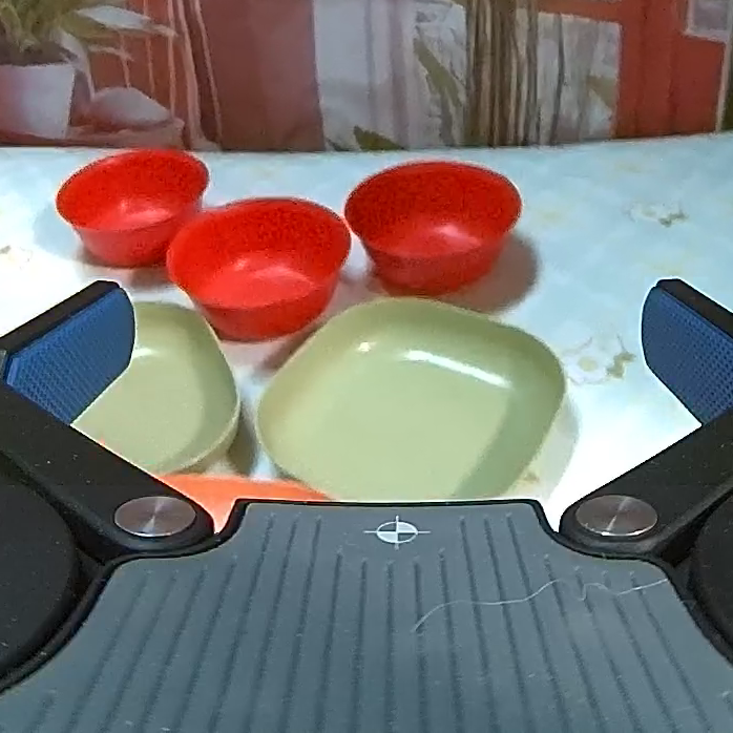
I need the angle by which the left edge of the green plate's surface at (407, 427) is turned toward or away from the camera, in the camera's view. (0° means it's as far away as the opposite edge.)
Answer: away from the camera by 3°
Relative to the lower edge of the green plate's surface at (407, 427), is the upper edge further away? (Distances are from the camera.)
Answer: yep
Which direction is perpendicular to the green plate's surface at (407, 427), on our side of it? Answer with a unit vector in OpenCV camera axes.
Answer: [-0.07, -0.66, -0.75]
